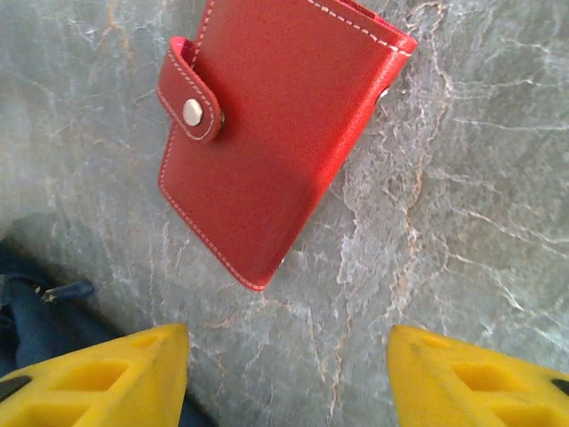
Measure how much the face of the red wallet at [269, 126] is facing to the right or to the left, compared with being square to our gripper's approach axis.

34° to the left

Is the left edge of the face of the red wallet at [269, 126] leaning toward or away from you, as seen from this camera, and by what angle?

37° away from me

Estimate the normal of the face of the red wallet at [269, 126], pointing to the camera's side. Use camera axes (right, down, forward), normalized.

[-0.57, 0.25, -0.78]

